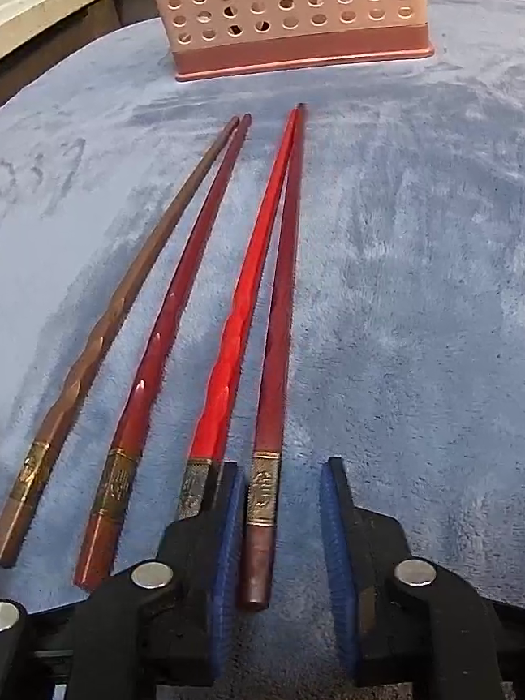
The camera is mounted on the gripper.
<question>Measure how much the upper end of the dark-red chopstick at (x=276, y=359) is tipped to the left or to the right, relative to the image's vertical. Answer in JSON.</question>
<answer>{"direction": "right", "degrees": 5}</answer>
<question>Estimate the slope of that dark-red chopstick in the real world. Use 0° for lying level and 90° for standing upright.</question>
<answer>1°.</answer>
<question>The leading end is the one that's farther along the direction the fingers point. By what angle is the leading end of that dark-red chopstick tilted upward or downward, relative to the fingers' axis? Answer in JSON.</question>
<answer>{"direction": "up", "degrees": 38}</answer>
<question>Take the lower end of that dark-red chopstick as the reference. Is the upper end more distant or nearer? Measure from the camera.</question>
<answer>More distant.</answer>
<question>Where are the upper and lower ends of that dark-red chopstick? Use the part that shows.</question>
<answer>(x=300, y=107) and (x=254, y=610)</answer>
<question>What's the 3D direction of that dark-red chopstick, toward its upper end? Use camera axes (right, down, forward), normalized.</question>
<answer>(0.09, -0.78, 0.61)</answer>
